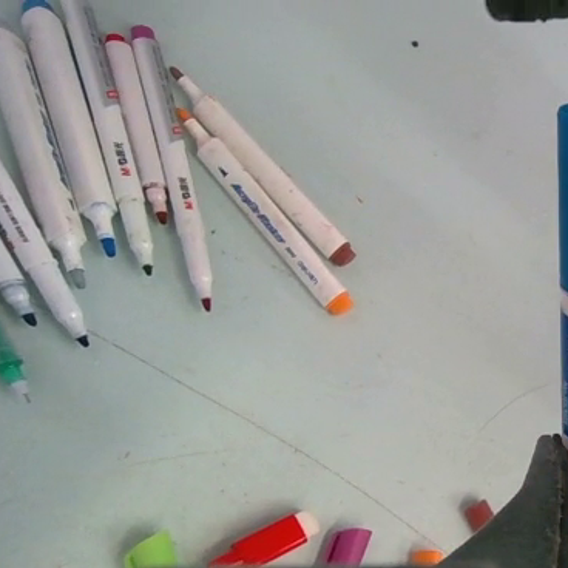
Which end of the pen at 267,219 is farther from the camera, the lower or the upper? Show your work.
Ends: lower 346,312; upper 176,111
Axis, upper to lower (right, down, forward): [0.59, 0.77, -0.22]
Result: The upper end.
